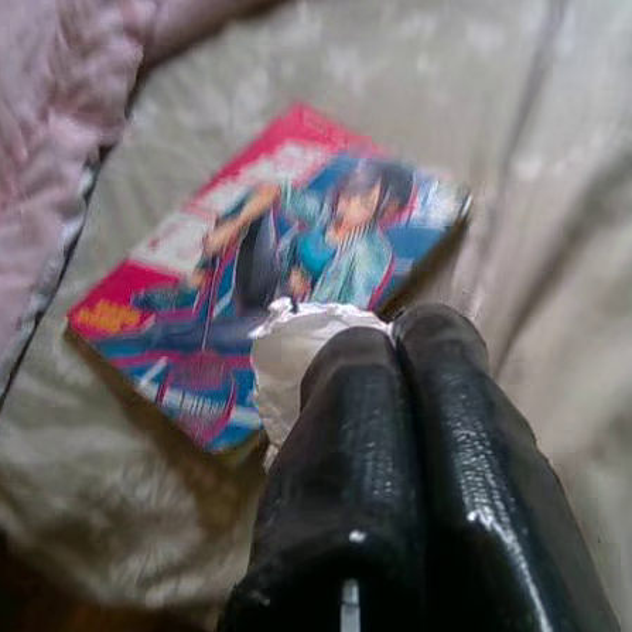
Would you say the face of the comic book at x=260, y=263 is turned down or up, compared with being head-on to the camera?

up

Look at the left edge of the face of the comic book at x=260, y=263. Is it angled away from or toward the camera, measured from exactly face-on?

away

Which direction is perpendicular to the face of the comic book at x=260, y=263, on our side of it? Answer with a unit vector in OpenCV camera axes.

(-0.17, -0.50, -0.85)

